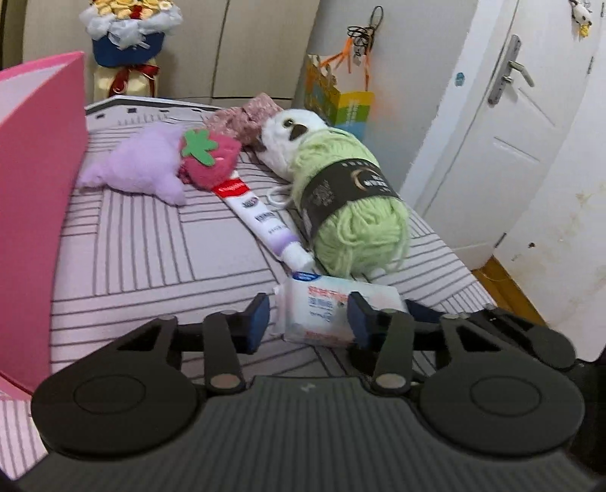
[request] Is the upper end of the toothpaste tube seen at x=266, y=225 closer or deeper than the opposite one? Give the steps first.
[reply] Ends: upper x=223, y=178; lower x=310, y=272
Axis, lower to upper (right, down, forward): [-0.61, -0.62, 0.49]
Result: deeper
